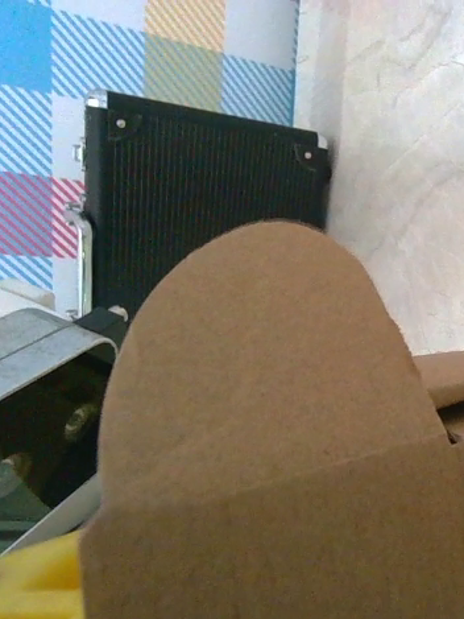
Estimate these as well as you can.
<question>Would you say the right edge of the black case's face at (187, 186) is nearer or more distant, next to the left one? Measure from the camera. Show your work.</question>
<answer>Normal (right, down, forward): x=0.26, y=0.26, z=-0.93
Result: more distant</answer>
